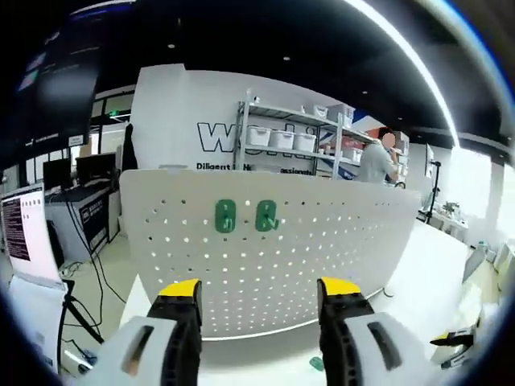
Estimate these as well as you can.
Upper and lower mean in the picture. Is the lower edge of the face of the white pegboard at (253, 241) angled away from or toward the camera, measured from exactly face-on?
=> away from the camera
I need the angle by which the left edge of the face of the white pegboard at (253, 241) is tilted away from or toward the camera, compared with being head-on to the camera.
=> 15° toward the camera
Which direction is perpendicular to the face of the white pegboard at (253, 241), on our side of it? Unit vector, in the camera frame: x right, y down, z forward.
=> (0.25, 0.25, -0.94)
